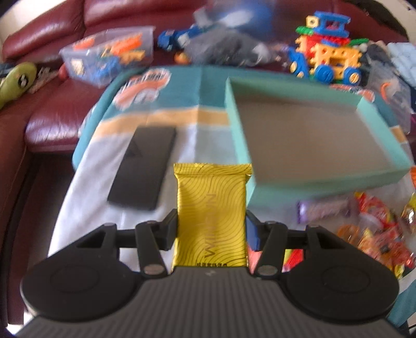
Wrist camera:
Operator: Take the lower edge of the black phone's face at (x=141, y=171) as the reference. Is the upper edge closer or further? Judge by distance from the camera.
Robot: Further
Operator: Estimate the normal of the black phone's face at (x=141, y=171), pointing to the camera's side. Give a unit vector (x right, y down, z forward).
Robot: x=-0.02, y=-0.56, z=-0.83
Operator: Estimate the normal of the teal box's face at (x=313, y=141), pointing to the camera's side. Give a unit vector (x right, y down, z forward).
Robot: x=0.01, y=-0.56, z=-0.83
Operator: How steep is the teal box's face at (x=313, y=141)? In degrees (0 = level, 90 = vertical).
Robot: 0 degrees
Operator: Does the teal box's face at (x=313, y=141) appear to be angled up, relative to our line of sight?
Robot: Yes
